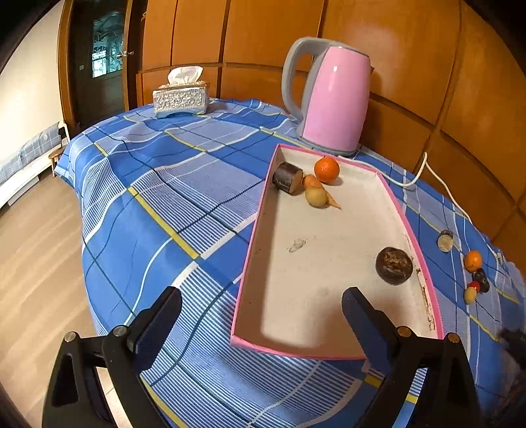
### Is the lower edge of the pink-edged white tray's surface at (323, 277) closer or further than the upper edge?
closer

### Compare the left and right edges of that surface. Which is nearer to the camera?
left

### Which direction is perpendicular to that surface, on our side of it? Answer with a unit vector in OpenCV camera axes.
(0.13, -0.74, -0.66)

